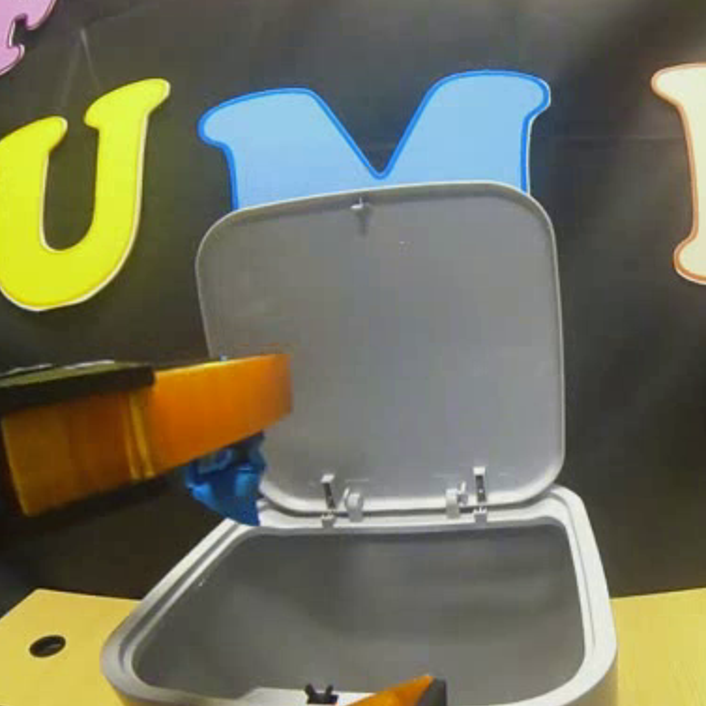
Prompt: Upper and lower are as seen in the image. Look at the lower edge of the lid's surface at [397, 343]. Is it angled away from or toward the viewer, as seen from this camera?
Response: away

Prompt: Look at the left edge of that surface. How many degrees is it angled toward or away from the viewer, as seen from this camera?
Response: away by 9 deg

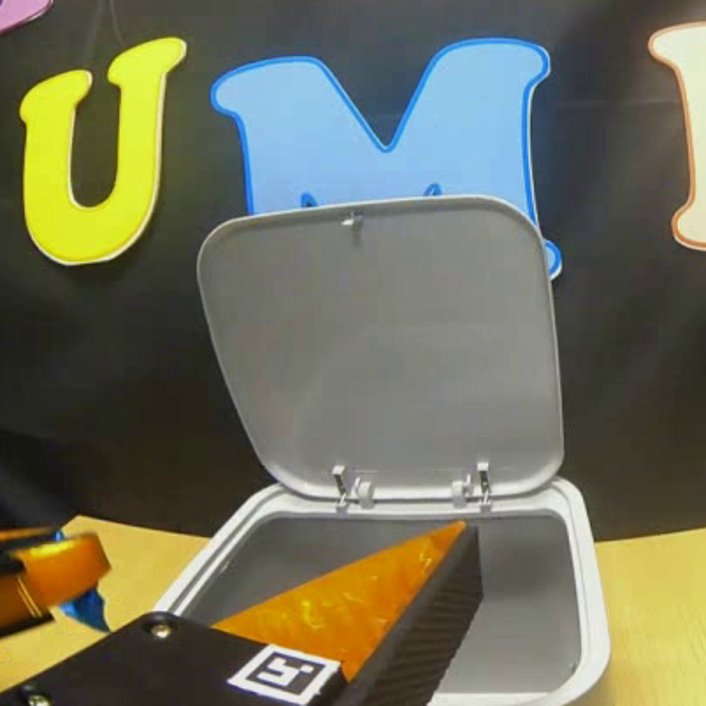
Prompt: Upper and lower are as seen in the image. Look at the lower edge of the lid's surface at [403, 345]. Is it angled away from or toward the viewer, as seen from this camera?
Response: away

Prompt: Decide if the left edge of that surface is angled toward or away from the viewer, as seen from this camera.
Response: away

